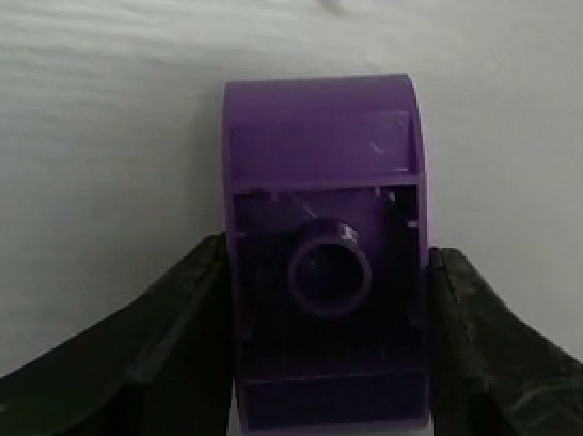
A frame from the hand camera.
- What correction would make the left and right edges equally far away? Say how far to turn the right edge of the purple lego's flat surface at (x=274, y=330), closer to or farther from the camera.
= 0°
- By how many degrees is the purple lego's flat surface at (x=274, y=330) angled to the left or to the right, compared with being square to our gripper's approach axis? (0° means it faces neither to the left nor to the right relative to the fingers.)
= 9° right
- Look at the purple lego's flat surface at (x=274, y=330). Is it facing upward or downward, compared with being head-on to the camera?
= down
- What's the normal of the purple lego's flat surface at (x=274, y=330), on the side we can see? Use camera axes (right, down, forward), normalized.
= x=0.02, y=0.19, z=-0.98
